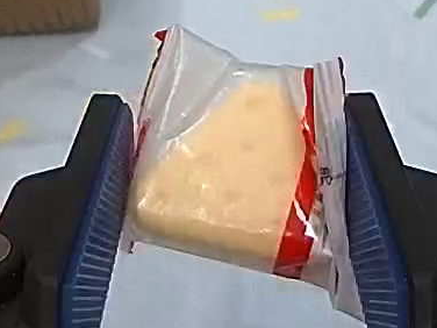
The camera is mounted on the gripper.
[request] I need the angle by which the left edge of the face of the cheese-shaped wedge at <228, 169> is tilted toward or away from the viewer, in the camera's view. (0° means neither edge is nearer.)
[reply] Away from the viewer by 7°
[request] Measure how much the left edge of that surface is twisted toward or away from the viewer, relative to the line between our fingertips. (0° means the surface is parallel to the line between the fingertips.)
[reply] Away from the viewer by 6°
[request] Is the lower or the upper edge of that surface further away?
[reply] The upper edge
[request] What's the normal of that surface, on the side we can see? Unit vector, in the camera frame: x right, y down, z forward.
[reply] [-0.12, -0.44, -0.89]
